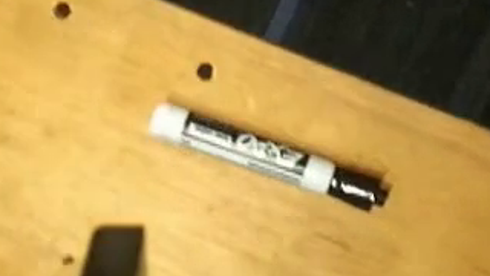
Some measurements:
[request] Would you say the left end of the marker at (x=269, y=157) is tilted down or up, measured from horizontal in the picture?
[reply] up
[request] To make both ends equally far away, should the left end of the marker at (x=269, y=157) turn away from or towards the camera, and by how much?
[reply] turn it 3° towards the camera
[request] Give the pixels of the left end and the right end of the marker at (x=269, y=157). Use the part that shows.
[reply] (x=152, y=116) and (x=387, y=198)
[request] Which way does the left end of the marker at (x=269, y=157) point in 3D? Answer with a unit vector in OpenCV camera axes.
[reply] [-0.94, -0.33, 0.07]
